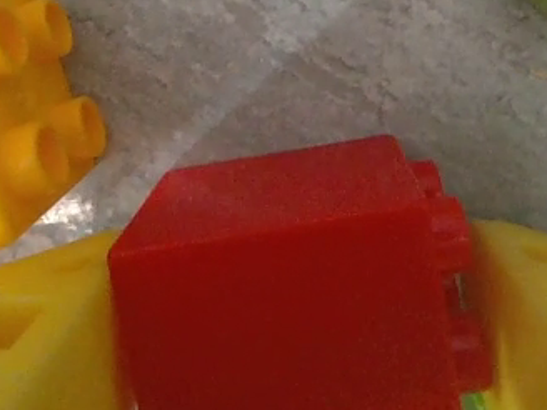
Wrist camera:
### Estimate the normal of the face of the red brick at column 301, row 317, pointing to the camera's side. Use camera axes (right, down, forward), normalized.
x=-0.01, y=0.34, z=-0.94

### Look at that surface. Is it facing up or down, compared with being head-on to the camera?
down

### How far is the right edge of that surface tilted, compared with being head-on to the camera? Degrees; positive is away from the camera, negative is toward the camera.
2

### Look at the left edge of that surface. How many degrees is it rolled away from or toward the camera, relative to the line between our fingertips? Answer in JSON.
{"direction": "toward", "degrees": 2}

